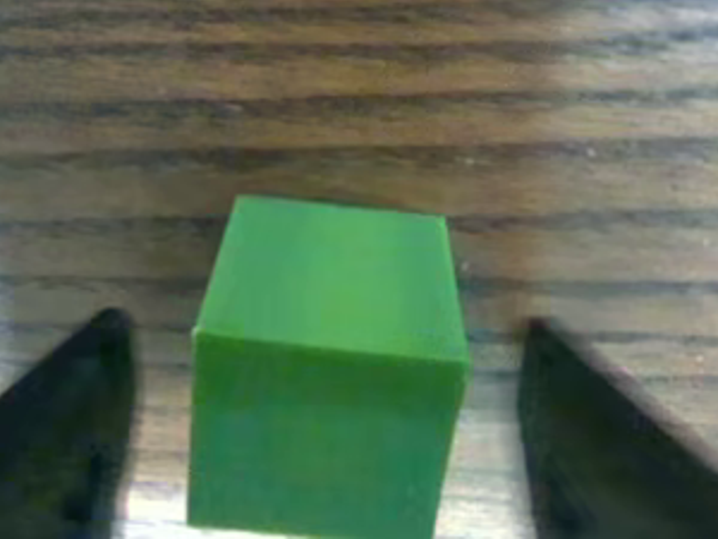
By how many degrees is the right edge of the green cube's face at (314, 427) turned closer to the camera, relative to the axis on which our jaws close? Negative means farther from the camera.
1

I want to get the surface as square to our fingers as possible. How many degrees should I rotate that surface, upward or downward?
turn it downward by 13°

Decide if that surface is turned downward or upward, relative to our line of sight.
downward

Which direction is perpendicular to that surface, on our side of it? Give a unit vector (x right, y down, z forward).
(0.01, 0.44, -0.90)

